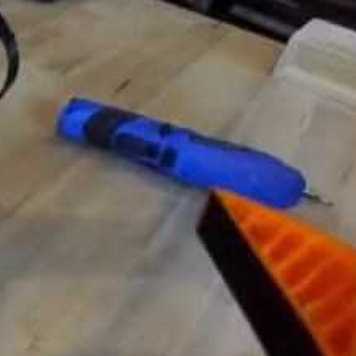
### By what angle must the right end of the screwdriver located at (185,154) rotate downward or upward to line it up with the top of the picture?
turn it 18 degrees upward

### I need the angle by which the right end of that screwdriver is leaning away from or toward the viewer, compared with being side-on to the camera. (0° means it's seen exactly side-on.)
1 degree away from the viewer

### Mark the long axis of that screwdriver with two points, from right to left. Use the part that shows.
(331,202) and (60,113)

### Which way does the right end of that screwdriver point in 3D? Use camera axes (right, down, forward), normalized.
(0.94, 0.35, 0.03)

